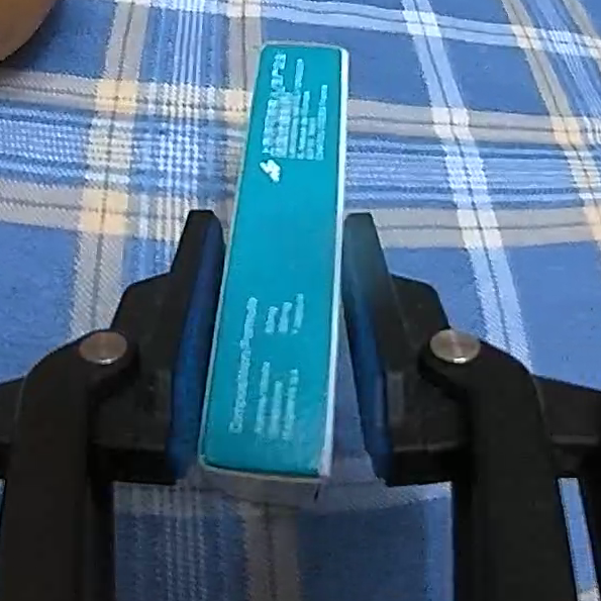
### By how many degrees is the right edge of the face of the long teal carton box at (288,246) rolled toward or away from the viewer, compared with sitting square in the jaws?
1° away from the viewer.

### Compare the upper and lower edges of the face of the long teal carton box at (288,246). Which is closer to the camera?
The lower edge.

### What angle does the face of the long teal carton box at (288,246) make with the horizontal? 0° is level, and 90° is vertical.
10°.

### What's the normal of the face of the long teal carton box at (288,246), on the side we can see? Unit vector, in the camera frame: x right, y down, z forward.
x=0.05, y=-0.40, z=-0.92

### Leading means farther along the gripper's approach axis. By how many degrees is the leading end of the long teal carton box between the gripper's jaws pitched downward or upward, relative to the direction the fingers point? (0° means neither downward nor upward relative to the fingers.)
30° upward.

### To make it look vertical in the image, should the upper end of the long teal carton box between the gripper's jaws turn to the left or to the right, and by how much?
Turn it 6° to the left.

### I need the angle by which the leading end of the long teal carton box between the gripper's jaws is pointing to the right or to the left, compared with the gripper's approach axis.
6° to the right.

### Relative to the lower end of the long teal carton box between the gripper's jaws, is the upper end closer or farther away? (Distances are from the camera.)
Farther away.

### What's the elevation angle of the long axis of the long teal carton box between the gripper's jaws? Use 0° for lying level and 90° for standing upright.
0°.

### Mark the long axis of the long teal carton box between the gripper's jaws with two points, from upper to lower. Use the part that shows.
(307,43) and (265,481)

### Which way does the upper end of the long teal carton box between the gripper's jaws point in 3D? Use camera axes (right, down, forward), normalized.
x=0.07, y=-0.91, z=0.40

